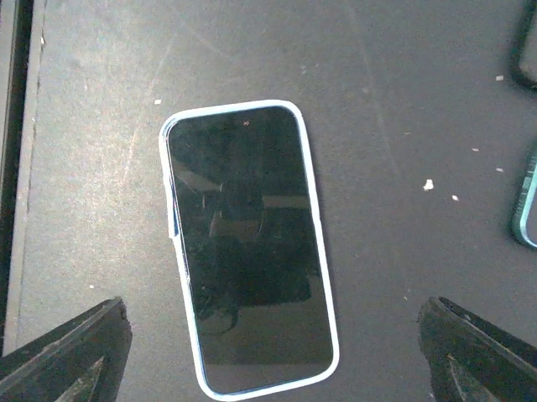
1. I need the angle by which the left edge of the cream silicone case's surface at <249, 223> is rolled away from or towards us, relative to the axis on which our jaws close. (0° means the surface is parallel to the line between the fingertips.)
Towards by 8°
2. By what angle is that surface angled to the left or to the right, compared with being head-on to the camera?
Right by 4°
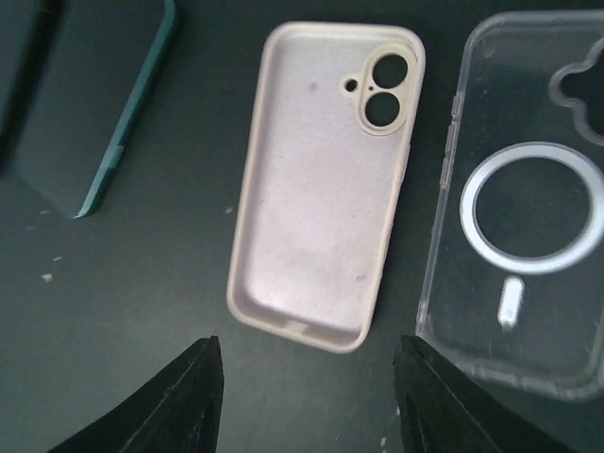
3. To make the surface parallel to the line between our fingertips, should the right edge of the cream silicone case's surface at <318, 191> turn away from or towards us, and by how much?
Turn it away from us by 18°
